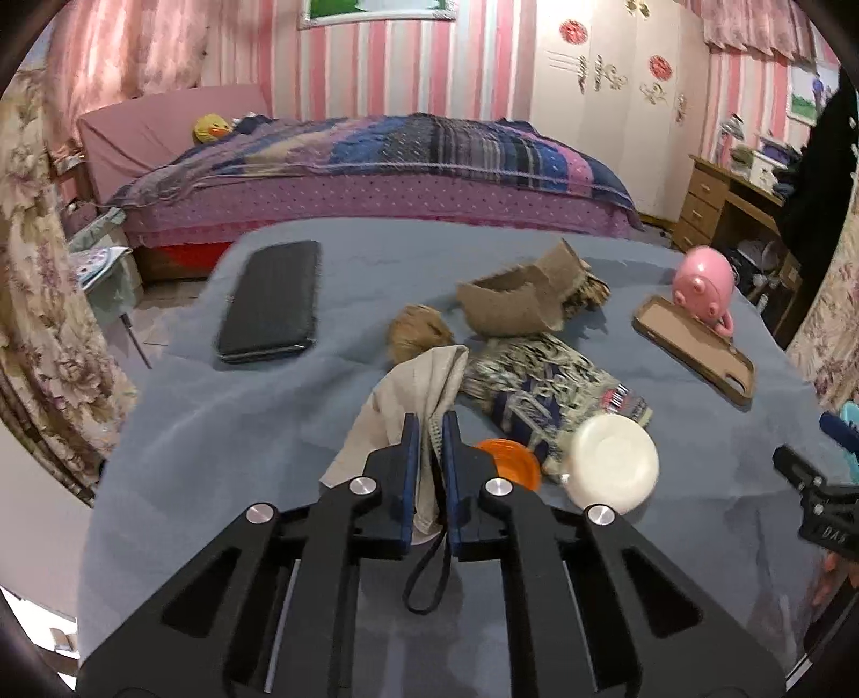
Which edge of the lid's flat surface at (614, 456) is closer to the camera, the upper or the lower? lower
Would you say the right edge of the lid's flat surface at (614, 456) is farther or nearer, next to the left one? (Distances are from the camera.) farther
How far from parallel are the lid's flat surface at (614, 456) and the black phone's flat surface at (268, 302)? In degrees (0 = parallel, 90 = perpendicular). 3 degrees
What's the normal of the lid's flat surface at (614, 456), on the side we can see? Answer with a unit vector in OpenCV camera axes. x=0.08, y=-0.67, z=-0.74
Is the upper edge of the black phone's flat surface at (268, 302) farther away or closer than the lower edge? farther away
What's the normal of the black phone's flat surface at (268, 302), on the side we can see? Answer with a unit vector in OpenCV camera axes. x=0.05, y=-0.69, z=-0.72
